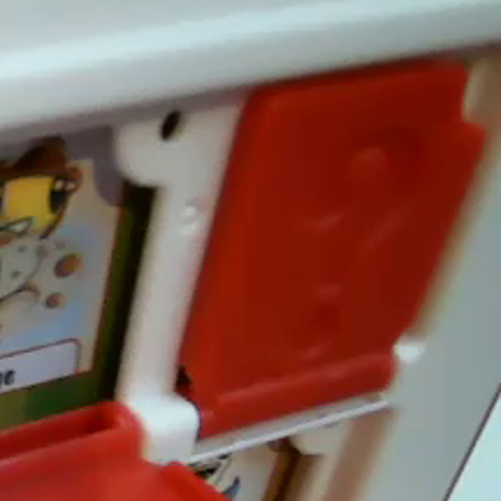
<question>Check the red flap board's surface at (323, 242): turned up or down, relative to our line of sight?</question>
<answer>Down.</answer>
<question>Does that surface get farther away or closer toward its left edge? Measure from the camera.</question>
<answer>Closer.</answer>
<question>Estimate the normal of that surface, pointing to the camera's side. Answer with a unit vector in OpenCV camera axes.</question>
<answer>(0.66, 0.40, -0.64)</answer>
